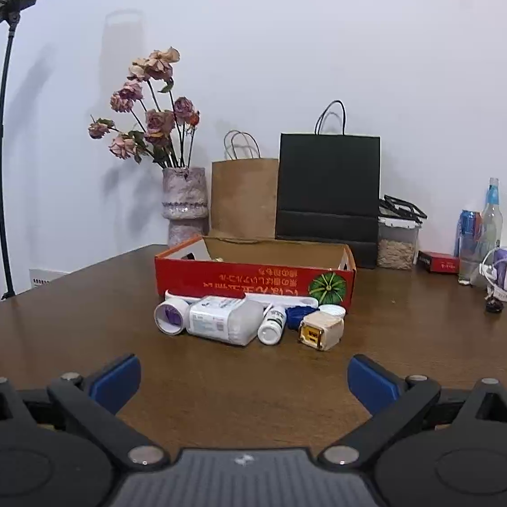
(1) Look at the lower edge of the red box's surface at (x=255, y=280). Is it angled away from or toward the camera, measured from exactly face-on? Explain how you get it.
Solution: Normal (right, down, forward): [-0.20, 0.18, -0.96]
Result: away from the camera
